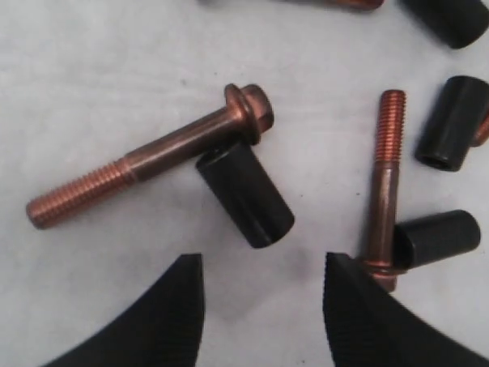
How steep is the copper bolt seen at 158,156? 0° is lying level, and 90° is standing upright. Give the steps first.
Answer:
Ends: left 30,220; right 268,100
Axis, right to left (right, down, forward): (-0.87, 0.47, -0.14)
Up: (0.33, 0.10, -0.94)
Result: 6 degrees
